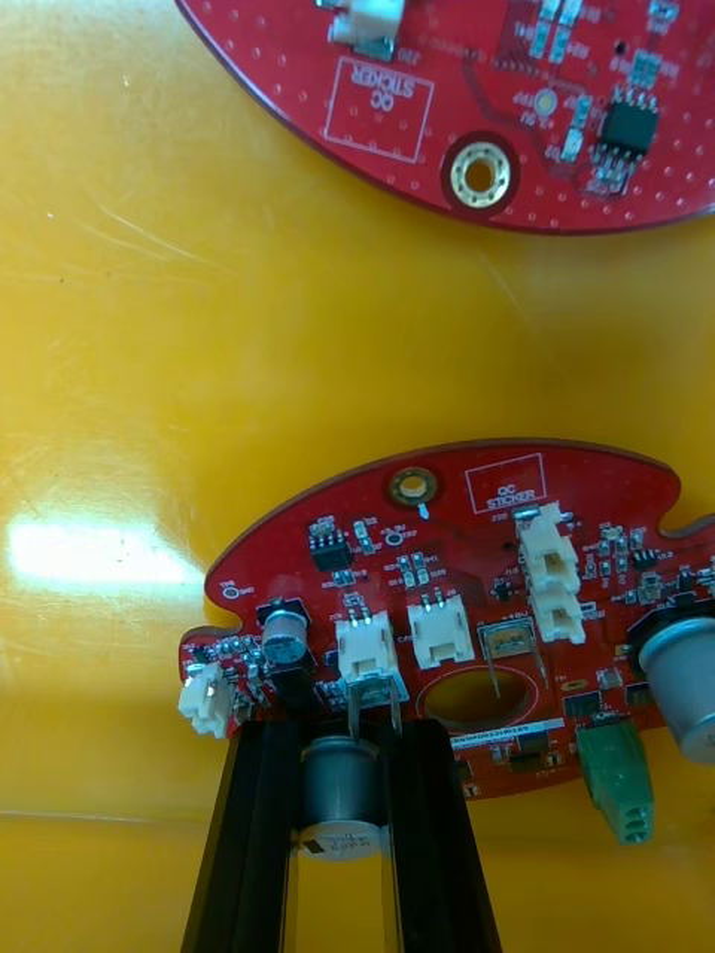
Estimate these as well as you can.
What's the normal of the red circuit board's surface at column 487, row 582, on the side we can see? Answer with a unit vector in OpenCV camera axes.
x=0.03, y=0.60, z=-0.80
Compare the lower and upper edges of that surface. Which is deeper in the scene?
lower
